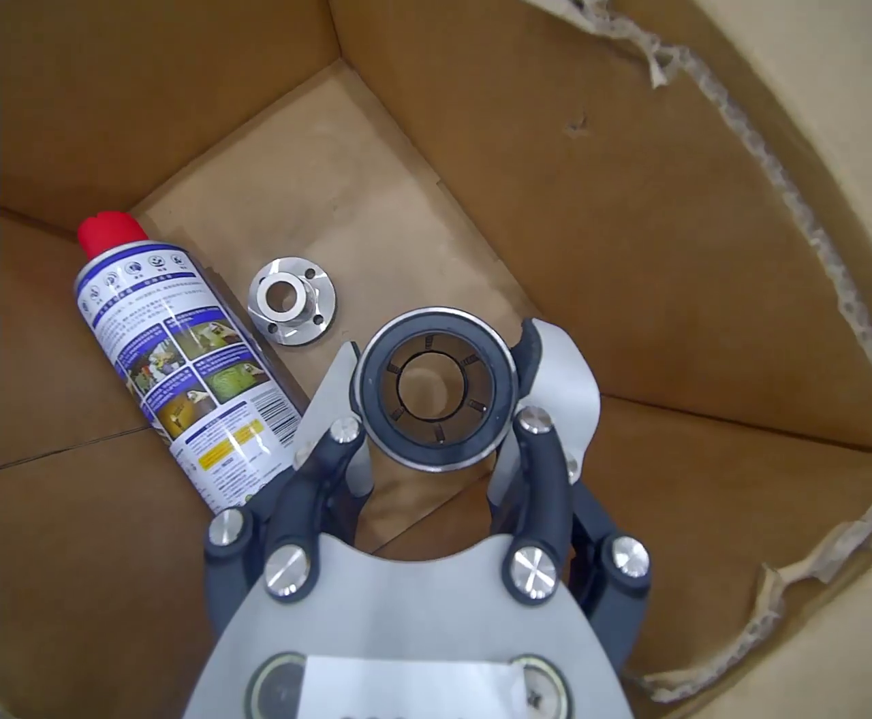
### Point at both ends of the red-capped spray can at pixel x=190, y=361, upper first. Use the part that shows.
x=100, y=213 and x=272, y=482

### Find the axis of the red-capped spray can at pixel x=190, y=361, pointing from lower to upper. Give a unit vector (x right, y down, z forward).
[-0.58, -0.82, -0.03]

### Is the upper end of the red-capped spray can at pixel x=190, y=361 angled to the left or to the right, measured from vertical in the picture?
to the left

